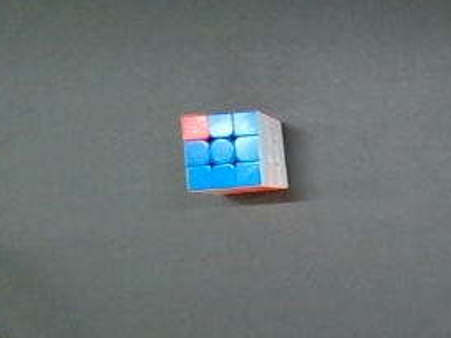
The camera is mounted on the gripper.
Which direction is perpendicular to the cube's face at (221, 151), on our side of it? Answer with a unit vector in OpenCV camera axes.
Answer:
(-0.38, -0.07, -0.92)
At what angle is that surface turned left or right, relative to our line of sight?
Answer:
22 degrees left
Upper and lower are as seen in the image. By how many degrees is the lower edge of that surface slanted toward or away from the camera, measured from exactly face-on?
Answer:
6 degrees toward the camera
